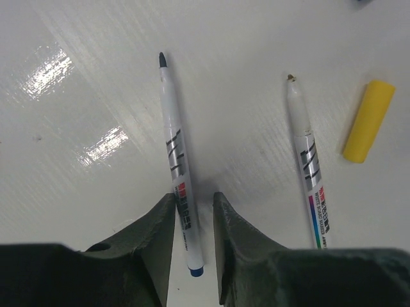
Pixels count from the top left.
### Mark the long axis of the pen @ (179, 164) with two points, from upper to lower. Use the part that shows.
(160, 52) and (198, 276)

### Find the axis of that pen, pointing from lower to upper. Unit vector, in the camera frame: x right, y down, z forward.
x=-0.13, y=-0.96, z=-0.26

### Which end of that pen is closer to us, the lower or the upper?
upper

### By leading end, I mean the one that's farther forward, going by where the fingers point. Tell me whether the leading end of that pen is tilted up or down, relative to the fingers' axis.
up

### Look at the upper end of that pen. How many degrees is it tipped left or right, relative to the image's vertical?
left by 10°

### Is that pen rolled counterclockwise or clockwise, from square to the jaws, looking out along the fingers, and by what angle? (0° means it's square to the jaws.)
counterclockwise by 9°

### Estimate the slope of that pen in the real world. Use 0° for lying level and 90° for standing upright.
4°

